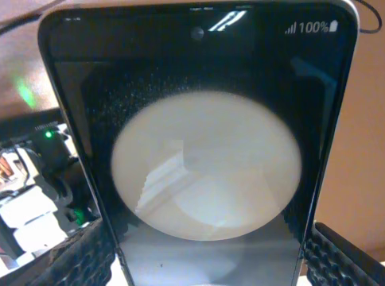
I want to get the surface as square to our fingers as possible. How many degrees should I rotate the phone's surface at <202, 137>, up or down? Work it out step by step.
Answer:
Normal (right, down, forward): [-0.09, 0.47, -0.88]
Fingers: [0.08, -0.44, 0.90]
Result: turn it up by 2°
